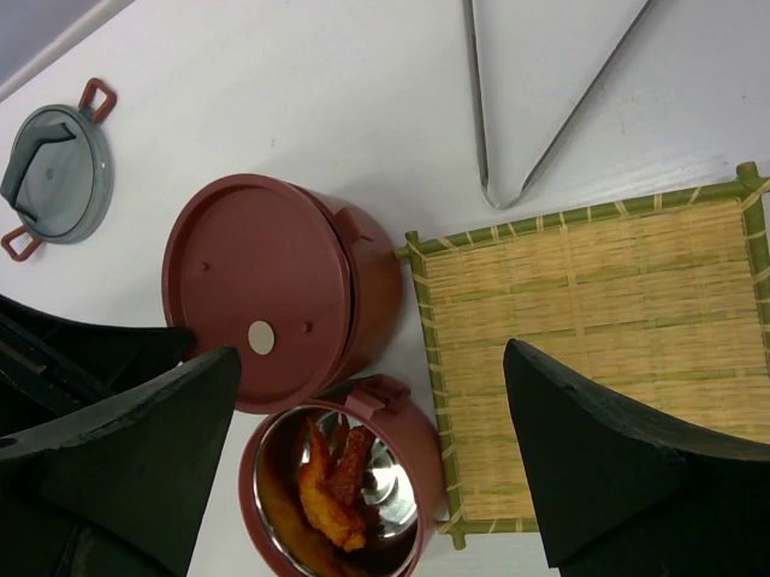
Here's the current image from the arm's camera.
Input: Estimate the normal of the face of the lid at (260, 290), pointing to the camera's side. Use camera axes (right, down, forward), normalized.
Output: [-0.39, 0.06, -0.92]
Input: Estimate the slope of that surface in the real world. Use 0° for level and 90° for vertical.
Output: 2 degrees
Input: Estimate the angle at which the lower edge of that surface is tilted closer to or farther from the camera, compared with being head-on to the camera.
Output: 5 degrees farther
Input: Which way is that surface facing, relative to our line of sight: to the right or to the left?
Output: left
